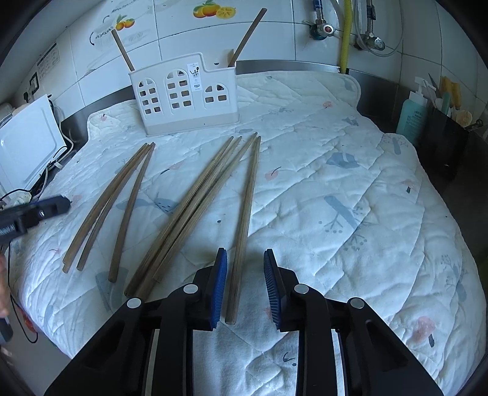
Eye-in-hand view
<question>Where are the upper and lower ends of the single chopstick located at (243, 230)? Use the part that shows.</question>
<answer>(258, 136) and (228, 324)</answer>
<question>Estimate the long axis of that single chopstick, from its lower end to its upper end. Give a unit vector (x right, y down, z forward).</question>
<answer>(0.13, -0.70, 0.71)</answer>
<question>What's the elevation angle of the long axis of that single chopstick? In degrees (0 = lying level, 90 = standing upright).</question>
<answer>0°</answer>
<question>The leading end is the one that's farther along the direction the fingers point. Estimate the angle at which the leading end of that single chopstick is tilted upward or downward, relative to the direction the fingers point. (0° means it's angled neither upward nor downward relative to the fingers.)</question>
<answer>33° up</answer>
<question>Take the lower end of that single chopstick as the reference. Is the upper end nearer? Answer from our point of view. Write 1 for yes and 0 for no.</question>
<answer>0</answer>
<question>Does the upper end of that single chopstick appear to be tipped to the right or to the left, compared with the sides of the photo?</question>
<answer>right</answer>
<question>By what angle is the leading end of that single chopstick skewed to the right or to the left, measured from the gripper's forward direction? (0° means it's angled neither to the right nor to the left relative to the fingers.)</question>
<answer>9° right</answer>
